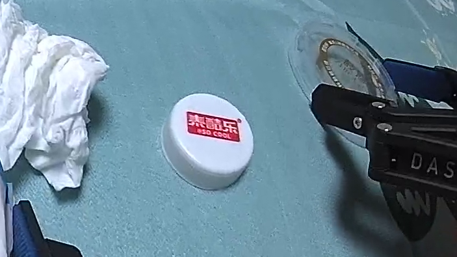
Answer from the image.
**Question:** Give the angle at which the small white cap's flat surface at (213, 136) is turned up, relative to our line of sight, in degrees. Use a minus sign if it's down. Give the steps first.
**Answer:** Normal (right, down, forward): x=0.42, y=-0.56, z=-0.71
Result: 37

